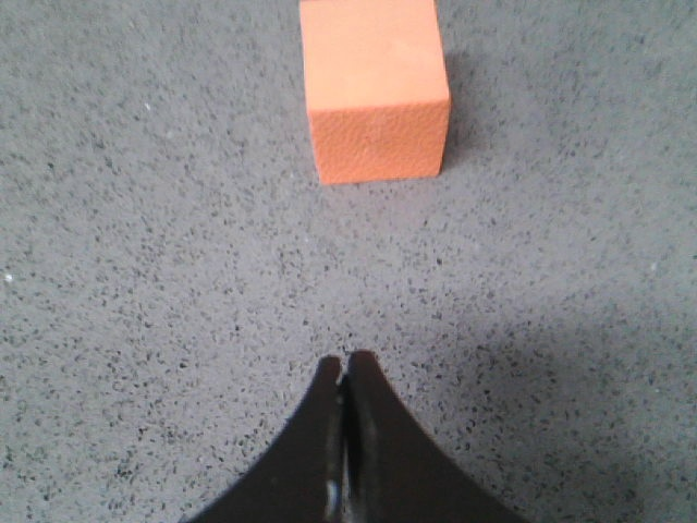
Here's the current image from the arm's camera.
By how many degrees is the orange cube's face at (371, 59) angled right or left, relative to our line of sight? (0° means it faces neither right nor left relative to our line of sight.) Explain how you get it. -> Normal (right, down, forward): [-0.04, -0.39, -0.92]
Result: Left by 1°.
